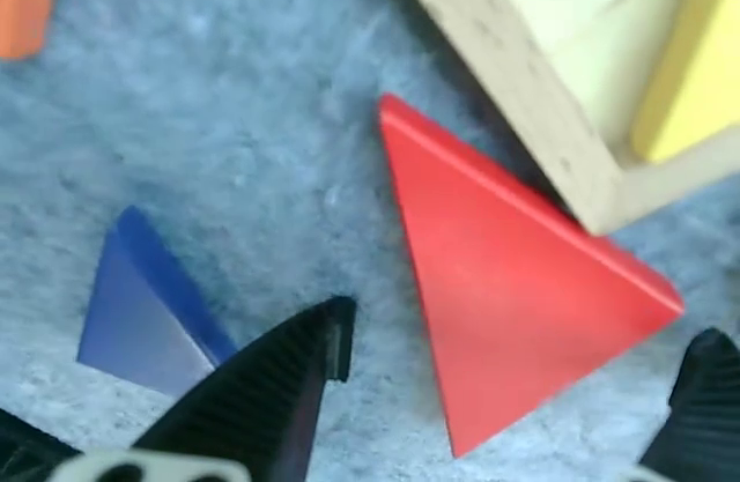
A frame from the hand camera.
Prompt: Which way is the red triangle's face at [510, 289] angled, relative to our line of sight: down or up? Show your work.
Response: Normal (right, down, forward): [-0.11, 0.63, -0.77]
Result: Down.

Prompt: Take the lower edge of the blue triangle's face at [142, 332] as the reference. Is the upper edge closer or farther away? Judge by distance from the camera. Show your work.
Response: Normal (right, down, forward): [-0.08, 0.61, -0.79]
Result: Closer.

